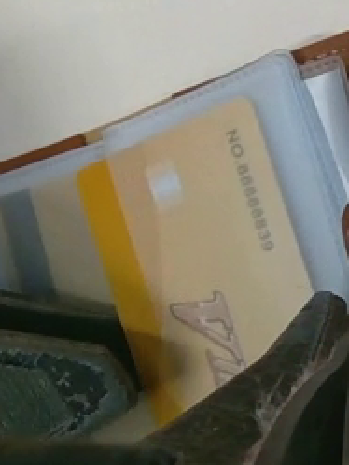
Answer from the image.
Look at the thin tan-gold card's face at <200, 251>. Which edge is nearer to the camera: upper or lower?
Upper.
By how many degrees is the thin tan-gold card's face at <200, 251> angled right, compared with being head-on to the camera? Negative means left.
-45
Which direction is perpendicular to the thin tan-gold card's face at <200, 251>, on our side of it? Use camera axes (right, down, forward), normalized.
[-0.72, 0.17, -0.68]
